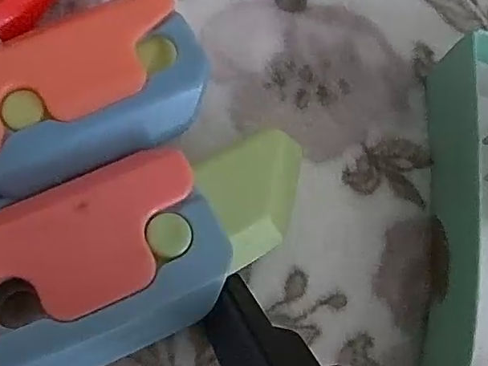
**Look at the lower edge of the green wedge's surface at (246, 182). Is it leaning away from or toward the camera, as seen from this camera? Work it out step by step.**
Normal (right, down, forward): (0.23, -0.34, -0.91)
Result: Toward.

